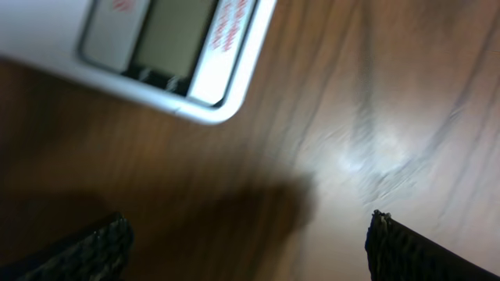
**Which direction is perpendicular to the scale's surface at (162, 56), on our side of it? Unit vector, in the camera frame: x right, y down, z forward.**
x=0.23, y=0.07, z=-0.97

